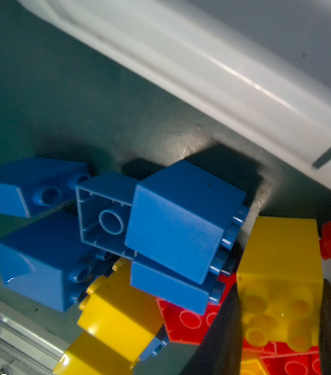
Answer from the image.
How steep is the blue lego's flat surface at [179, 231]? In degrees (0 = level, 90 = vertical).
1 deg
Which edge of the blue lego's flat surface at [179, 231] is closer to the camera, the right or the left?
right
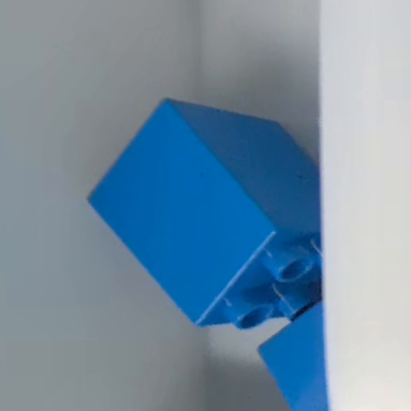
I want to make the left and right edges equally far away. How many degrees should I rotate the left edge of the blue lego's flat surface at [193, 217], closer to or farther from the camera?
turn it closer to the camera by 46 deg
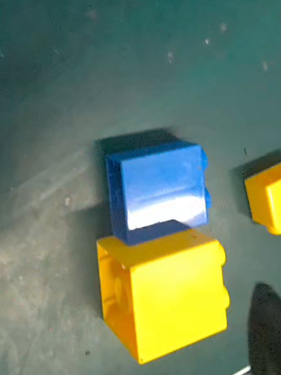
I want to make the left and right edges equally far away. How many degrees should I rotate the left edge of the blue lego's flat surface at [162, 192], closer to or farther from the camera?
turn it farther from the camera by 29 deg
